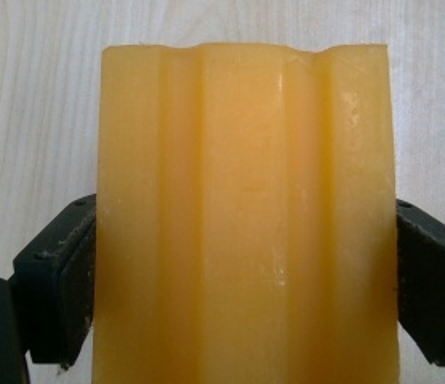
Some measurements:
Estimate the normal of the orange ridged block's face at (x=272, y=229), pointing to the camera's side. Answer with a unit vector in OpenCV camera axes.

(0.11, -0.07, -0.99)

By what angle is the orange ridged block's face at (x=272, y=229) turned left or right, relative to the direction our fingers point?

right by 4 degrees

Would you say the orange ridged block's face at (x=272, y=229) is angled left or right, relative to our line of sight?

right

